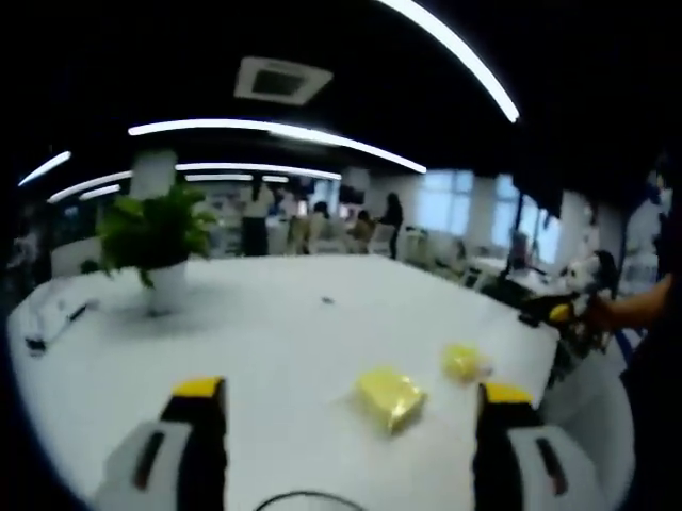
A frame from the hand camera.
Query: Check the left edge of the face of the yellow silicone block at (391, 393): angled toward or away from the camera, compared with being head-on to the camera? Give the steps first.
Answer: Normal (right, down, forward): [0.15, -0.97, -0.20]
Result: toward
